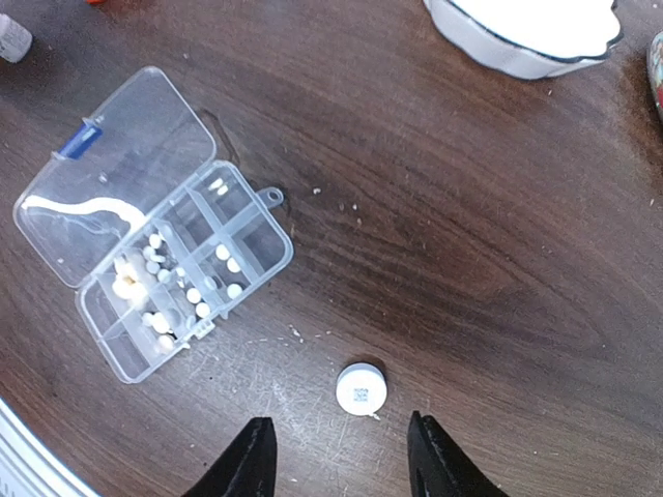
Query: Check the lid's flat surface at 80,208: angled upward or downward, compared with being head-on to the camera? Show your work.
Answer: Normal (right, down, forward): [-0.03, -0.21, -0.98]
Result: Upward
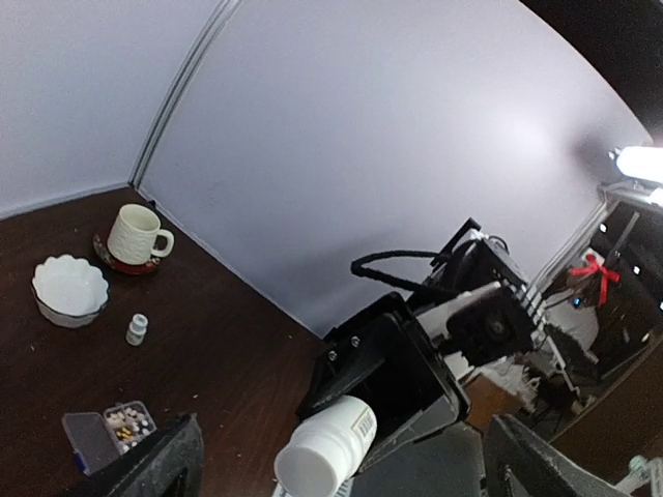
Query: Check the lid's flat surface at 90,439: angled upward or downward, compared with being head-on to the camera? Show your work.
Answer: Normal (right, down, forward): [0.71, -0.71, 0.01]
Result: Upward
